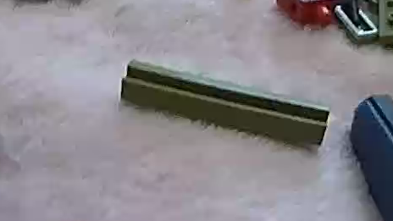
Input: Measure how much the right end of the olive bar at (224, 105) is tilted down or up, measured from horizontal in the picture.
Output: 15° down
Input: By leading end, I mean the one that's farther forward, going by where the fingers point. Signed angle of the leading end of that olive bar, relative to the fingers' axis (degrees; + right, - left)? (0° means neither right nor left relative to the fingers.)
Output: -67
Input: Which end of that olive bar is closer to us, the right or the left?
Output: Right
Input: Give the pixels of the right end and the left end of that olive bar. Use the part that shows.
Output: (326, 131) and (122, 76)
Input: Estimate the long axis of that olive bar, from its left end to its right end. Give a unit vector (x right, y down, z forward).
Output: x=0.93, y=0.27, z=-0.24
